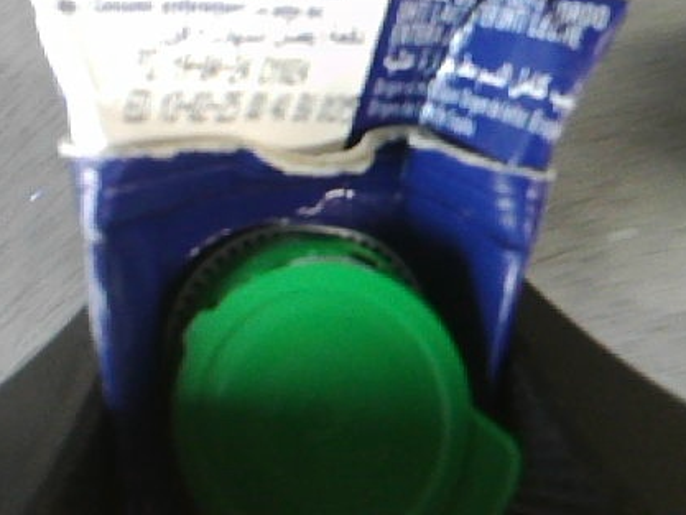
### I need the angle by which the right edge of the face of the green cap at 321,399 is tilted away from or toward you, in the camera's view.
away by 2 degrees

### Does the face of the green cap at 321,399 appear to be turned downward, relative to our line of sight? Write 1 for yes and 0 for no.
1

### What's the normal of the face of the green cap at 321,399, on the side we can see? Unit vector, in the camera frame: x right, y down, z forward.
[0.06, 0.19, -0.98]

